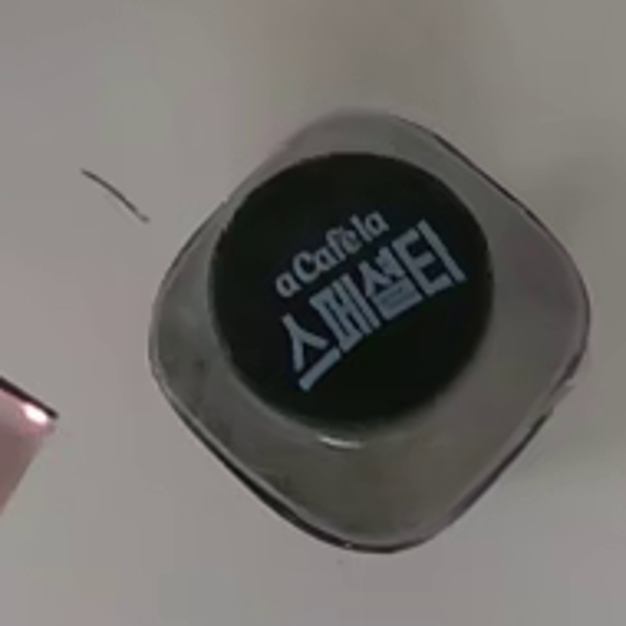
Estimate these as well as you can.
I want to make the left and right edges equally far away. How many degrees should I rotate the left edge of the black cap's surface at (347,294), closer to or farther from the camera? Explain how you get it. Normal (right, down, forward): (-0.07, -0.10, -0.99)
Result: Turn it closer to the camera by 2 degrees
